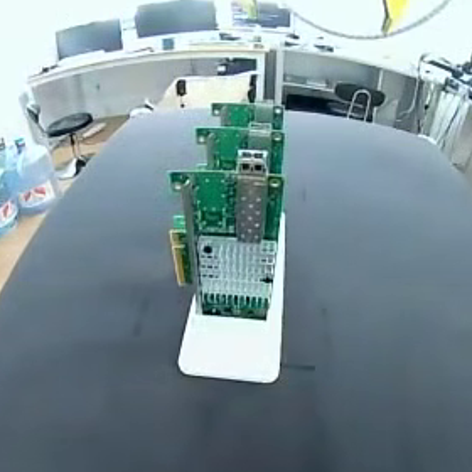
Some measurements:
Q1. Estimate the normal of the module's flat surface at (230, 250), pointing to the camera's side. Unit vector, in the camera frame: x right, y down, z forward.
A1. x=-0.08, y=0.54, z=-0.84

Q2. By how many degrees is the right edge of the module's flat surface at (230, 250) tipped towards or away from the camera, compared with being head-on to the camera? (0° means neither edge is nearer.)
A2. 7° towards the camera.

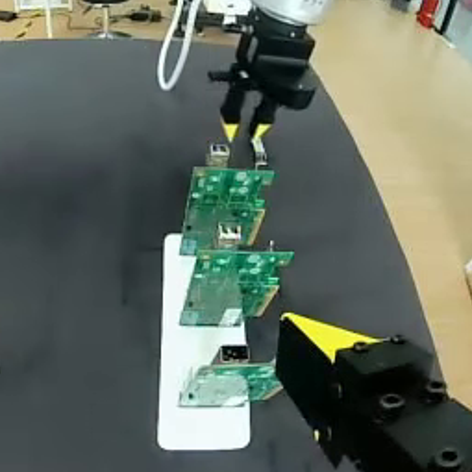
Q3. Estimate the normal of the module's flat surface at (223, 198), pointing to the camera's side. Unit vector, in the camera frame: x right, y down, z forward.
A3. x=0.09, y=0.81, z=-0.59

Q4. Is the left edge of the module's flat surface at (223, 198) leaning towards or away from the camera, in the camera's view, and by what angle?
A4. 7° towards the camera.

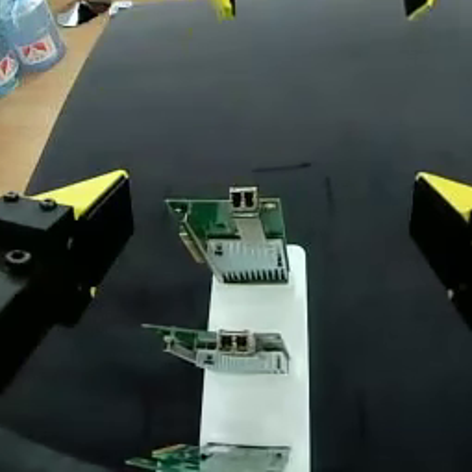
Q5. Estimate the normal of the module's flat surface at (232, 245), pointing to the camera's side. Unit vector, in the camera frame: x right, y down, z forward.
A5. x=-0.06, y=0.87, z=-0.49

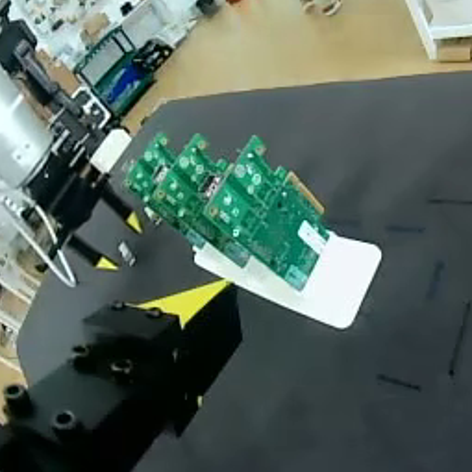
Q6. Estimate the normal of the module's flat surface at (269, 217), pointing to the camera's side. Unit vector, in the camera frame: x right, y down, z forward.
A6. x=0.60, y=0.23, z=-0.76

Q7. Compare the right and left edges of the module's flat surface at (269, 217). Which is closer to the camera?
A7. The left edge.

